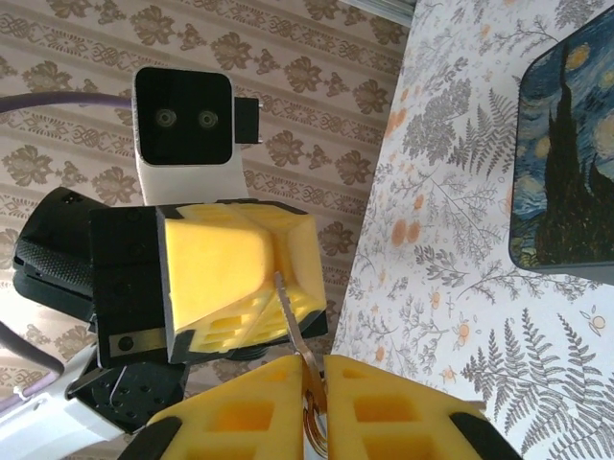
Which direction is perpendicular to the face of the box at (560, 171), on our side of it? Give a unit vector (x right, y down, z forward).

[-0.95, -0.21, -0.22]

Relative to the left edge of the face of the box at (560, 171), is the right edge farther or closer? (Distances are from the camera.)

closer

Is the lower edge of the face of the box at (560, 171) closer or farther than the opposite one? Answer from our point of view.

closer

